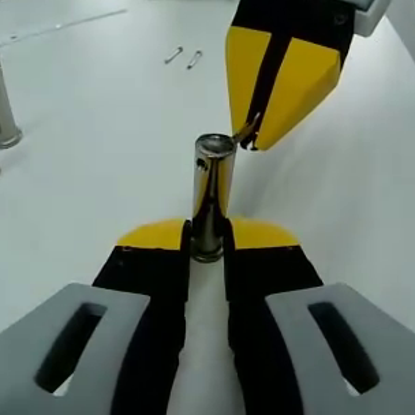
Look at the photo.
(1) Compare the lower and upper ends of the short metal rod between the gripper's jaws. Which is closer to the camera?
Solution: Upper.
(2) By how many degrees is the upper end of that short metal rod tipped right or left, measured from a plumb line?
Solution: 1 deg left.
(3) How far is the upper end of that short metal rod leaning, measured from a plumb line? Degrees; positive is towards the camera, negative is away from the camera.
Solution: -2
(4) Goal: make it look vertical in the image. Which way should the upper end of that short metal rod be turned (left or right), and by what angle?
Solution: Turn it 6 deg left.
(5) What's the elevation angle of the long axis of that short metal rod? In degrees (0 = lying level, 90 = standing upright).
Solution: 87 deg.
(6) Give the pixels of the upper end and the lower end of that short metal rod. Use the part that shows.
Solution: x=217, y=134 and x=204, y=261
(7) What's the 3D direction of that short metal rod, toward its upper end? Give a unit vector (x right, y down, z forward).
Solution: x=0.06, y=-0.68, z=-0.73
